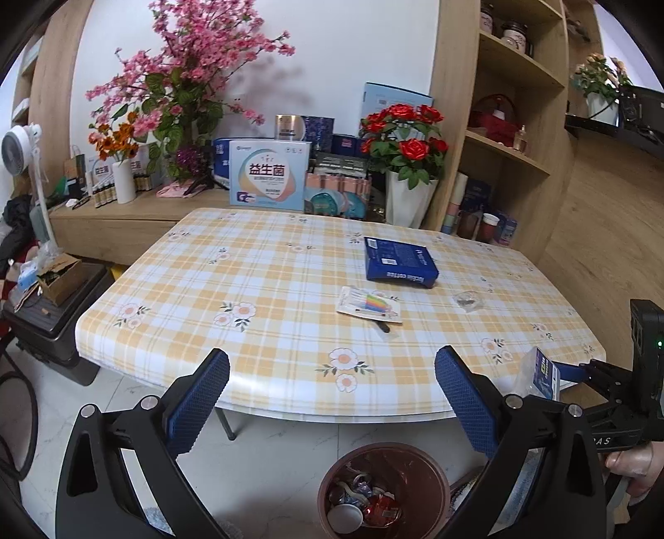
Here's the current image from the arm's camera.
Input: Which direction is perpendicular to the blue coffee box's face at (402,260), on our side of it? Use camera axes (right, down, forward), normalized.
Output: x=0.10, y=-0.83, z=-0.55
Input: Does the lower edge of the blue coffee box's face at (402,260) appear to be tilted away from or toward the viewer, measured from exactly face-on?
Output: Toward.
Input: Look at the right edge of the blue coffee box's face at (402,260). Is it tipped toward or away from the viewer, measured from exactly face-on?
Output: Away.
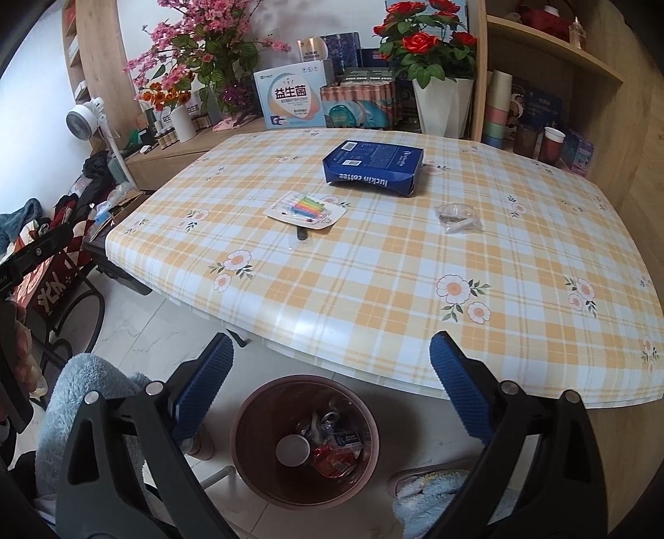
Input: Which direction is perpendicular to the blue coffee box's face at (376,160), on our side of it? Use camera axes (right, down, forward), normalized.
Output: x=-0.15, y=-0.66, z=-0.74
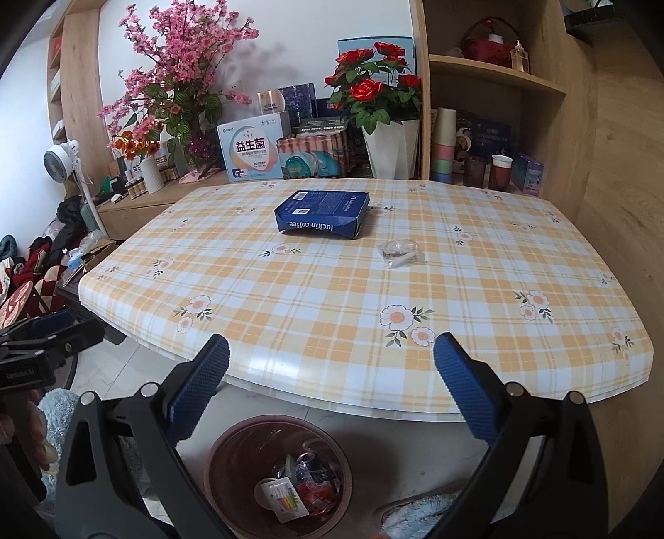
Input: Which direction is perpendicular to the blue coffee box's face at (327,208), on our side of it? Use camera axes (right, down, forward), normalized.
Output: x=-0.11, y=-0.78, z=-0.62
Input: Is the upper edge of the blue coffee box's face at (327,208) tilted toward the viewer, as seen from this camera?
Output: No.
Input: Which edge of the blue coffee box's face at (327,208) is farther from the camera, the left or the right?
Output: Left.
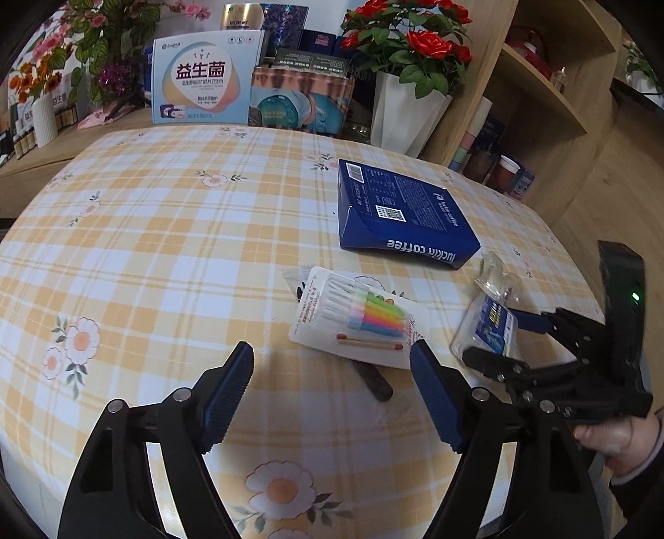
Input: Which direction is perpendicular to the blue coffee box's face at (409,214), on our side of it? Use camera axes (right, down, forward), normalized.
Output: x=0.22, y=-0.64, z=-0.73
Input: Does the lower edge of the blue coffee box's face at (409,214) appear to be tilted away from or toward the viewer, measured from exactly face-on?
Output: Toward.
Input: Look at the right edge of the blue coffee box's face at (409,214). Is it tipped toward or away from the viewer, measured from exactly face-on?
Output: Away.
